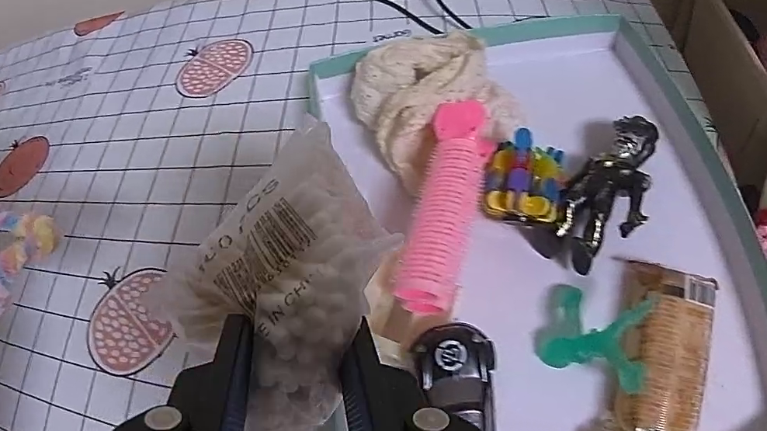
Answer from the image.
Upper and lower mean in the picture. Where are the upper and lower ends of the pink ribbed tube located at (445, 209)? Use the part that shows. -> (471, 97) and (413, 319)
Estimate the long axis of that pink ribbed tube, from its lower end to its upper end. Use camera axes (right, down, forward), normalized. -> (0.29, -0.80, 0.52)
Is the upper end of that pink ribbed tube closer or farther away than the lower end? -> Farther away.
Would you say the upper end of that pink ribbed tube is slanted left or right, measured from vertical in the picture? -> Right.
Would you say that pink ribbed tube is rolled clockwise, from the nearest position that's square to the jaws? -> Yes.
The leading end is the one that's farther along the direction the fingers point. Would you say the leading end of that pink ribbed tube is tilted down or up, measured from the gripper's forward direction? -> Up.
